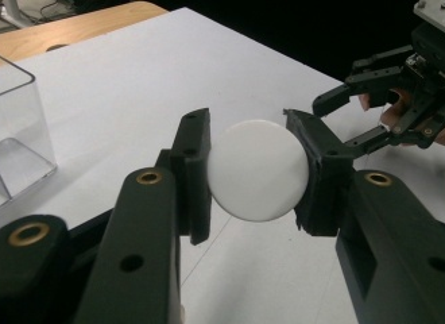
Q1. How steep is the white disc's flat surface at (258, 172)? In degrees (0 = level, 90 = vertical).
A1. 40°.

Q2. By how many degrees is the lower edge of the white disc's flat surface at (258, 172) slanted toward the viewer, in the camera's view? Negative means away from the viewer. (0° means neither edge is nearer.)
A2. 4

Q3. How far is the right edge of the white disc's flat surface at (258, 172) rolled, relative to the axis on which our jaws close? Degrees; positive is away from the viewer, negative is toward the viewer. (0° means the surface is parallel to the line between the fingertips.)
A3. 0

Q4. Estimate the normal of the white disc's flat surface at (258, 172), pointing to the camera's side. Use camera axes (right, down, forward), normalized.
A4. (-0.02, -0.10, -0.99)

